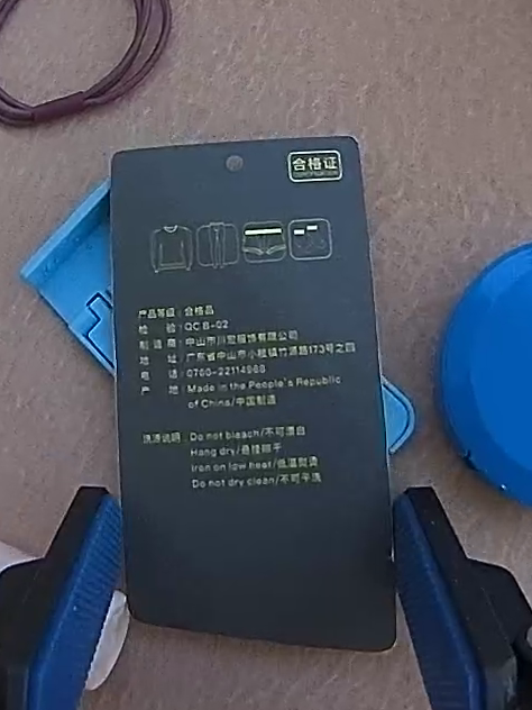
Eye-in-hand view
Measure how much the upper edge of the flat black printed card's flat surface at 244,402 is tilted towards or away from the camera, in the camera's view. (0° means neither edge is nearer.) 2 degrees away from the camera
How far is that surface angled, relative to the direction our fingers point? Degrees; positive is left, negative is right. 8
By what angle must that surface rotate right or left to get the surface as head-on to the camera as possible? Turn it 8 degrees right
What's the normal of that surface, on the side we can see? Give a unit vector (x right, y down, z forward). [-0.10, -0.09, -0.99]
